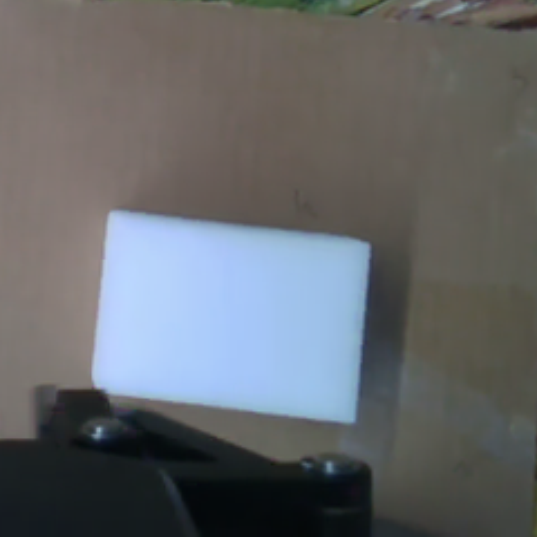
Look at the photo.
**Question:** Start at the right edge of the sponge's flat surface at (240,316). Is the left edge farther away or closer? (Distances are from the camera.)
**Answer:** Closer.

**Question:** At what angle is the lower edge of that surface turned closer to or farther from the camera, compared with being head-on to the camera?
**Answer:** Farther from the camera by 7°.

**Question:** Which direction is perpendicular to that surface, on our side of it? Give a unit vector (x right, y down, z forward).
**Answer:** x=0.20, y=0.07, z=-0.98

